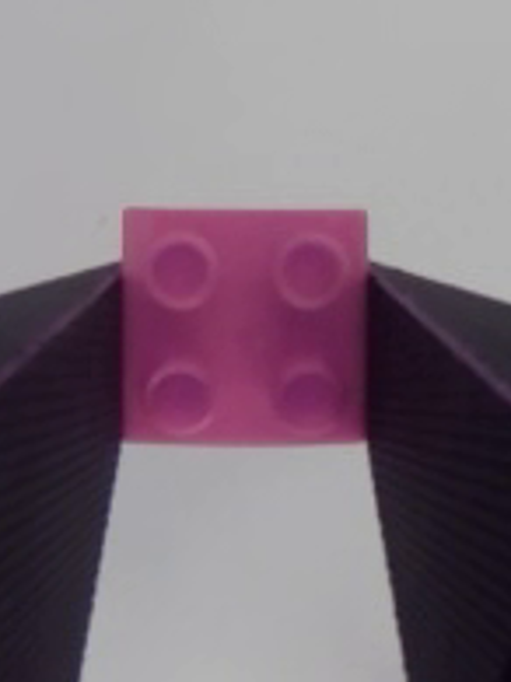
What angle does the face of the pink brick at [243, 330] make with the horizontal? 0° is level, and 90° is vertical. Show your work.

Normal (right, down, forward): [0.01, 0.19, -0.98]
Up: [0.09, -0.03, -1.00]
Result: 14 degrees

